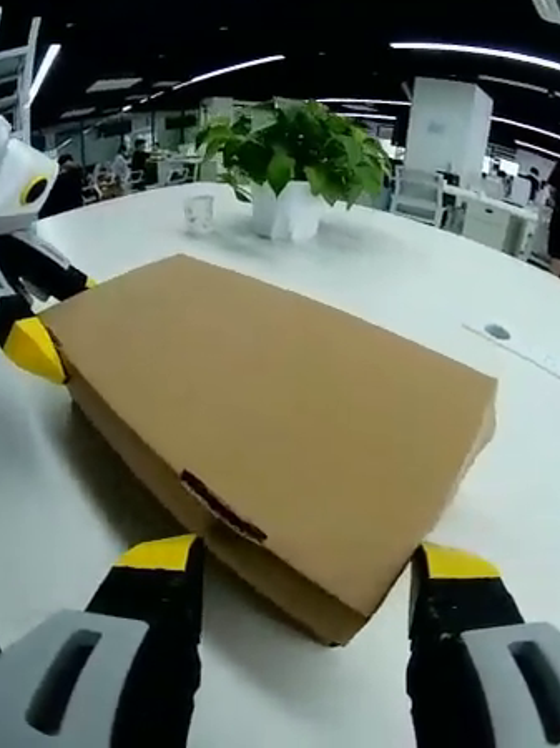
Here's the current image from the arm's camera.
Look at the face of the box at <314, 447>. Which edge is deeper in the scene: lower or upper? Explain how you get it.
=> Normal (right, down, forward): [-0.04, -0.81, -0.59]
Result: the upper edge
